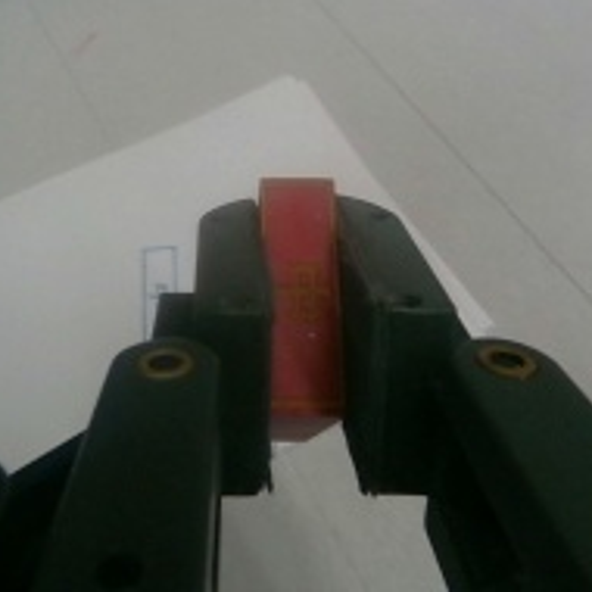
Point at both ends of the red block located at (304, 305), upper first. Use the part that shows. (301, 178) and (308, 438)
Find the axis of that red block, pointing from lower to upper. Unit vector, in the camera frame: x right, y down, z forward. x=-0.01, y=-0.91, z=0.41
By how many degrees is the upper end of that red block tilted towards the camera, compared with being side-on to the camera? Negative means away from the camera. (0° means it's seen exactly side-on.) -24
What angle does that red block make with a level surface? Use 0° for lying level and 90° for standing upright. 0°
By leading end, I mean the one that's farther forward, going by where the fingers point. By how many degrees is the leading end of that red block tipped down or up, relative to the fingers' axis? 42° up
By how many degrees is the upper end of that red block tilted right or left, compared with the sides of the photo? 2° left
